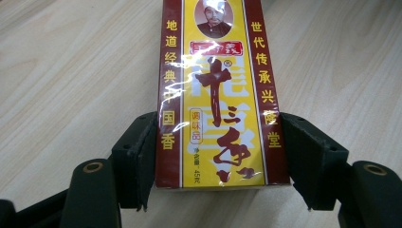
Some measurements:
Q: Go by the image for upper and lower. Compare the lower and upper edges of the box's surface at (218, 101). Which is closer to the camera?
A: Lower.
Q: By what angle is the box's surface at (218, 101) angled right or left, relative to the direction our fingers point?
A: 3 deg right.
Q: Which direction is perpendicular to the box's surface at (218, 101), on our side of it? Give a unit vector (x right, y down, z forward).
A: (0.04, -0.35, -0.94)
